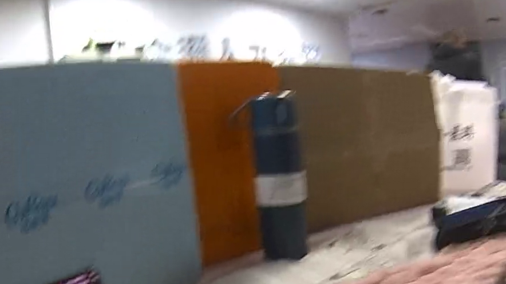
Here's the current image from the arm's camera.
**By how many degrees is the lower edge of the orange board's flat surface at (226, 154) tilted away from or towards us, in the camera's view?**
2 degrees towards

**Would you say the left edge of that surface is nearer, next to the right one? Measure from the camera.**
yes

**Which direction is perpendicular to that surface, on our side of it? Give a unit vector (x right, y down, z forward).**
x=0.58, y=-0.05, z=-0.81

